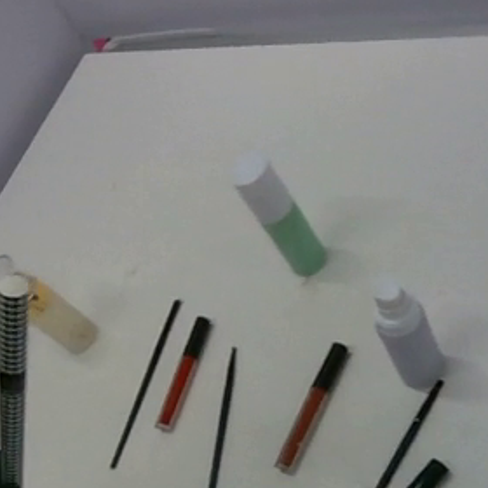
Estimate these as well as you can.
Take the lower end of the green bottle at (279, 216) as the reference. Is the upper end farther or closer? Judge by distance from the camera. Closer
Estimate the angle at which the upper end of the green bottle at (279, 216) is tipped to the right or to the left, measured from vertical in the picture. 34 degrees left
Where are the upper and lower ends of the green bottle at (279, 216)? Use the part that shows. (240, 159) and (317, 271)
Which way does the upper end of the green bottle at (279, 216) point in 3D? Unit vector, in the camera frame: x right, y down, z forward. (-0.46, -0.58, -0.67)
